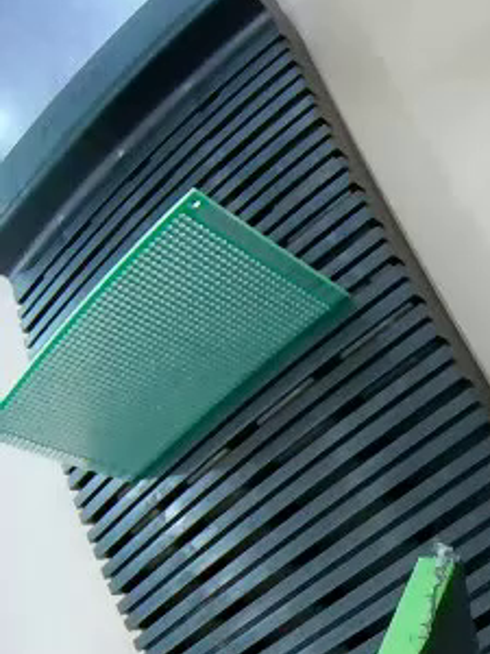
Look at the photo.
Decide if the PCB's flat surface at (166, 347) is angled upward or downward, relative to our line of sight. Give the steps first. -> Normal (right, down, forward): x=0.24, y=0.75, z=-0.61
Result: down
